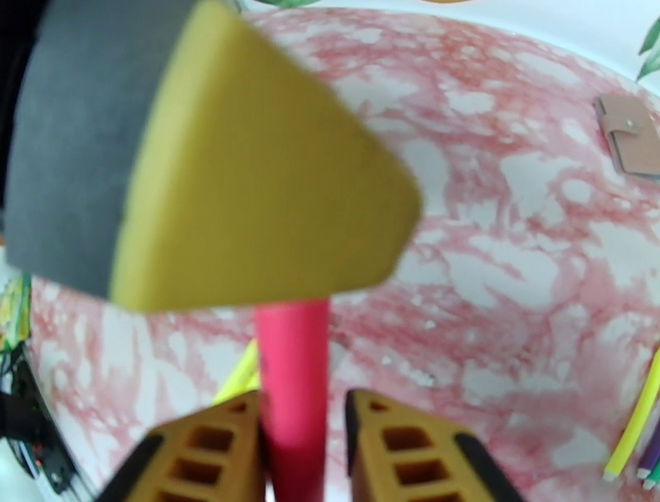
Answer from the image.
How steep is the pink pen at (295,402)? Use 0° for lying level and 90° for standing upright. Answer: 28°.
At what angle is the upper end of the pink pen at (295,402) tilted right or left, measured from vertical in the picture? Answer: 1° left.
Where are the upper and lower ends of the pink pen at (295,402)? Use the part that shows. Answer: (294,298) and (297,501)
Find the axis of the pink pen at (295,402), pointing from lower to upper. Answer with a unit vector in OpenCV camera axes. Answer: (0.01, -1.00, -0.06)
